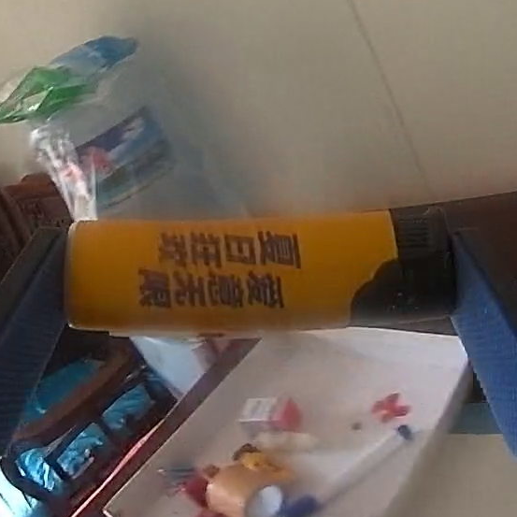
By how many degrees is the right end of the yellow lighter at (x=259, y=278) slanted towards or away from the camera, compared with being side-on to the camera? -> 1 degree towards the camera
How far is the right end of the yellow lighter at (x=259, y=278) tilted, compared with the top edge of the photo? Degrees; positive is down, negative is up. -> -3
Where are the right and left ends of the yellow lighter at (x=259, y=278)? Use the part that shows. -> (x=453, y=260) and (x=65, y=282)
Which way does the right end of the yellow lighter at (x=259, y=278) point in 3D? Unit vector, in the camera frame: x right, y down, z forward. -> [1.00, -0.06, -0.02]
